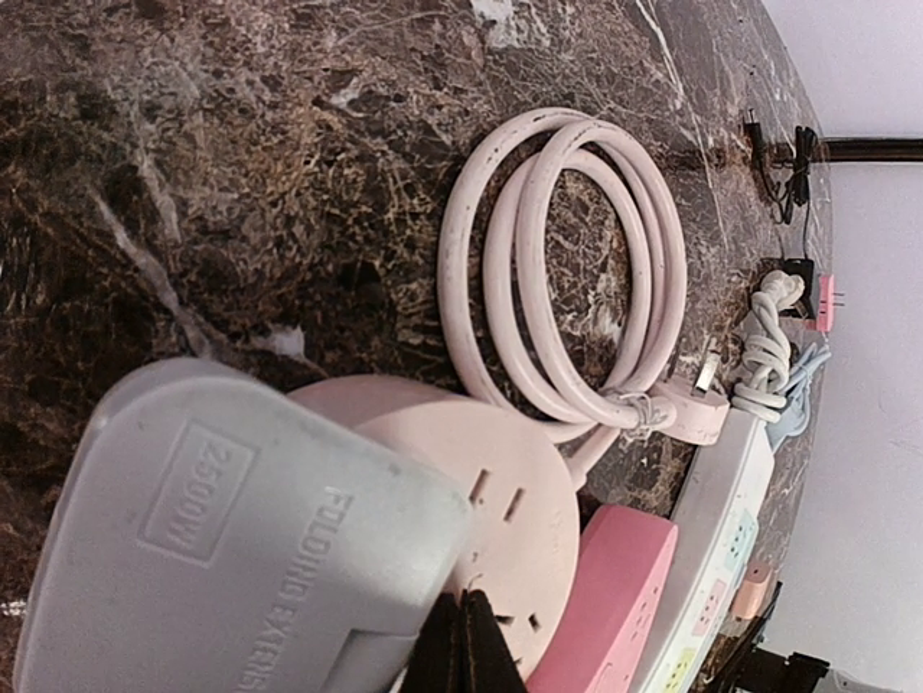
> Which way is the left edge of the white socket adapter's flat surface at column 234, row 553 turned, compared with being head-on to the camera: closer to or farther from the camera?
closer
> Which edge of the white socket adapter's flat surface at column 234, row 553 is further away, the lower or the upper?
lower
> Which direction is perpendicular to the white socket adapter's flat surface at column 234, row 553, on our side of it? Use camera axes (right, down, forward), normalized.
x=0.65, y=0.10, z=-0.76
